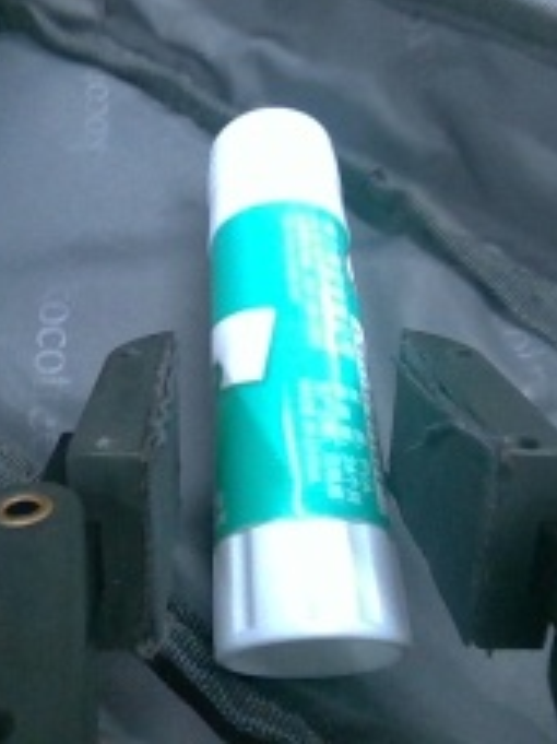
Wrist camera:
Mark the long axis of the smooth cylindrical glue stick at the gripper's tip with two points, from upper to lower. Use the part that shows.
[270, 109] and [310, 675]
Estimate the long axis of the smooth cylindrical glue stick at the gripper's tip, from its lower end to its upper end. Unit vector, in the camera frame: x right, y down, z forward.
x=-0.05, y=-0.86, z=0.50
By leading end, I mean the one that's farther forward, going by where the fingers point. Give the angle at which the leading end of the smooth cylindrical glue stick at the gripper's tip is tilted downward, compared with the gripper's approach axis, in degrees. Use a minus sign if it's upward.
-40
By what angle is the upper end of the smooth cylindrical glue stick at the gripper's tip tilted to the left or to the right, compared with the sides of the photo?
4 degrees to the left
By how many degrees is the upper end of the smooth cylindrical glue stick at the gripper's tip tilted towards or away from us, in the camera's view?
34 degrees away from us
